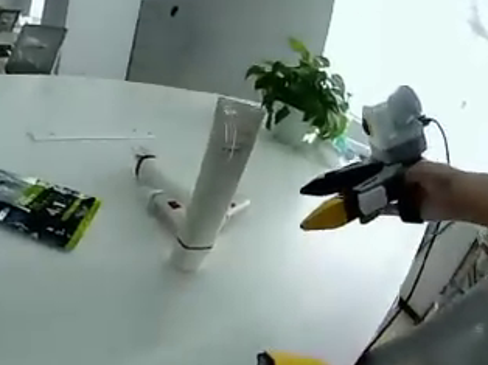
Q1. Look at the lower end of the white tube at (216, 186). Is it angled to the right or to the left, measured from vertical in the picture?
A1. To the left

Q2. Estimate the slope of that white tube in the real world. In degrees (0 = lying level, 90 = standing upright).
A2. 88°

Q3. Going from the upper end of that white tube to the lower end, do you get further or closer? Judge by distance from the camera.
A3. Further

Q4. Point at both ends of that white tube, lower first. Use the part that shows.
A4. (183, 270) and (243, 101)

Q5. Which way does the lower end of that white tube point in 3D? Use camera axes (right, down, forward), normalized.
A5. [-0.35, 0.88, 0.32]

